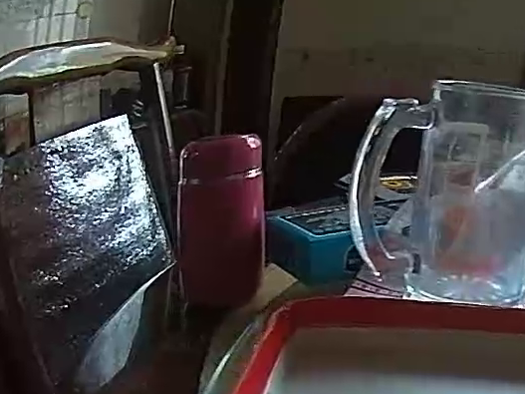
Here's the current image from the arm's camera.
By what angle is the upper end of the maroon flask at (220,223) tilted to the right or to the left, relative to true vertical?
1° left.
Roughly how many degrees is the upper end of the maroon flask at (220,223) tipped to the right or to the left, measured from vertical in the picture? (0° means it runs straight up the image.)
2° left.
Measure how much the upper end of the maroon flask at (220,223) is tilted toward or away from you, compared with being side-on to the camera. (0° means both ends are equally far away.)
7° toward.
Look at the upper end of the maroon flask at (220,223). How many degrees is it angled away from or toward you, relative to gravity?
8° away.
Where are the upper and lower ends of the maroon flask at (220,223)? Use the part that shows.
(220,135) and (225,311)
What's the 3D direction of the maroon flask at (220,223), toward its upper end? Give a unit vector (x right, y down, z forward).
x=-0.06, y=-0.99, z=-0.09
